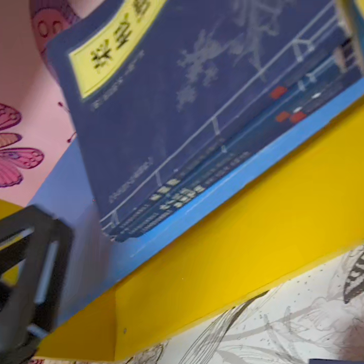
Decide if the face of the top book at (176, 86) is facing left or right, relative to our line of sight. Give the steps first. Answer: Normal (right, down, forward): (-0.78, -0.17, -0.61)
Result: left
